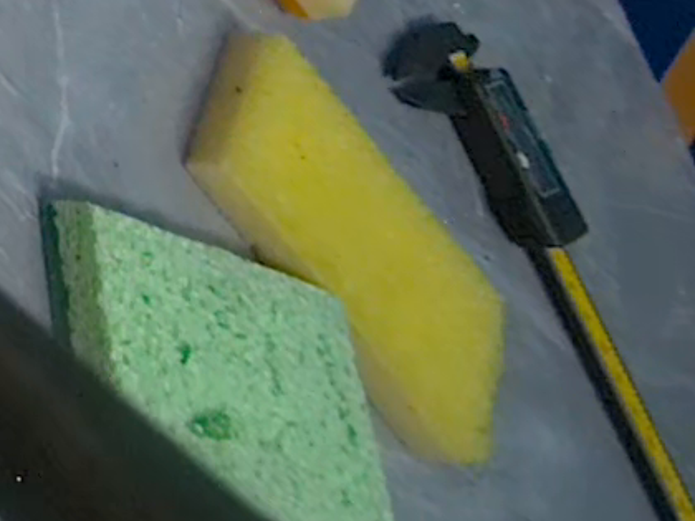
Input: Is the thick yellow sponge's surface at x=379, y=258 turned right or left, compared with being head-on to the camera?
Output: Right
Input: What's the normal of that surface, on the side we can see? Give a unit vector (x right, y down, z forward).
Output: x=0.85, y=-0.06, z=-0.52
